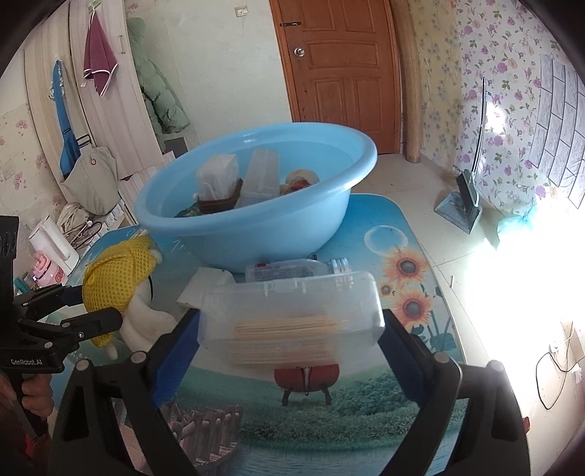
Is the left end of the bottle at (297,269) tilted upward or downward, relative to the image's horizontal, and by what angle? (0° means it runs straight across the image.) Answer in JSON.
{"direction": "down", "degrees": 4}

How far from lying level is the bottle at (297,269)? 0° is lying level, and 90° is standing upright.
5 deg

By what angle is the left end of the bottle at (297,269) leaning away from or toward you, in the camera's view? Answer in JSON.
{"direction": "none", "degrees": 0}

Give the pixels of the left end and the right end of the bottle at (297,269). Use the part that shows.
(245,272) and (350,265)

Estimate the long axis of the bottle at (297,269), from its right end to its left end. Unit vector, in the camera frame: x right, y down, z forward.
[-1.00, 0.07, 0.02]

